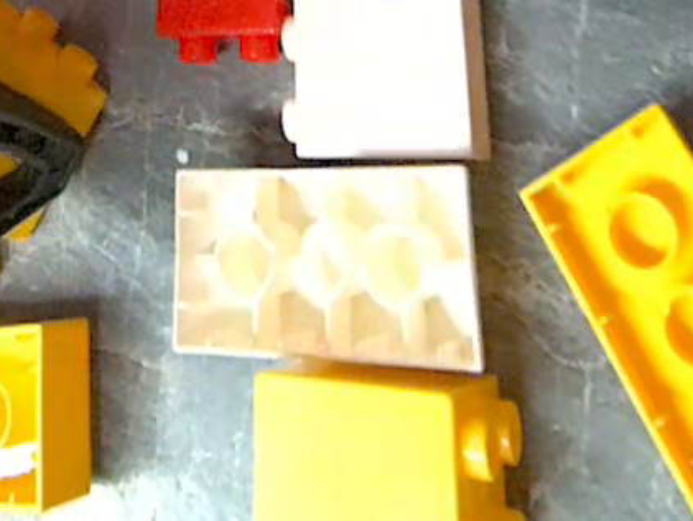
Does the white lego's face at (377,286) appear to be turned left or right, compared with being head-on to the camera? Left
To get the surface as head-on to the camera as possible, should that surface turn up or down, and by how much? 0 degrees
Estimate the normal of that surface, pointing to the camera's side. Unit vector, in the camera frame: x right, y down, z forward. [-0.38, -0.02, -0.92]
